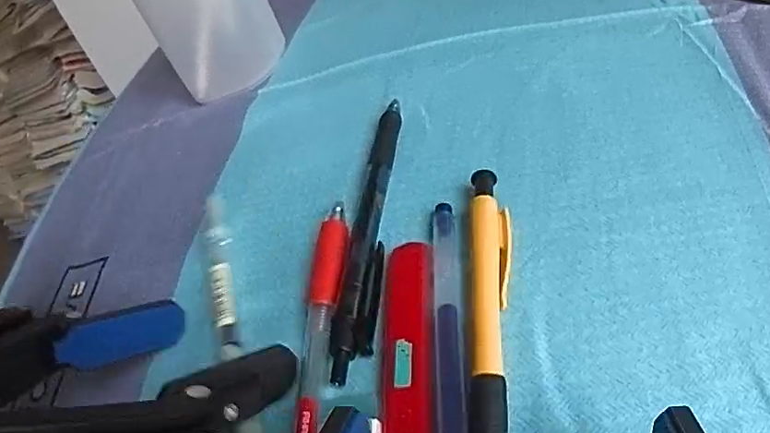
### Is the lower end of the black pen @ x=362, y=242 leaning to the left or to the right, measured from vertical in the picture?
To the left.

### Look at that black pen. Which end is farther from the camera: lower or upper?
The upper end.

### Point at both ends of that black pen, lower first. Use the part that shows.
x=337, y=385 and x=395, y=99

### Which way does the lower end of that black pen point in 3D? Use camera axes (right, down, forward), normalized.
(-0.14, 0.74, -0.65)

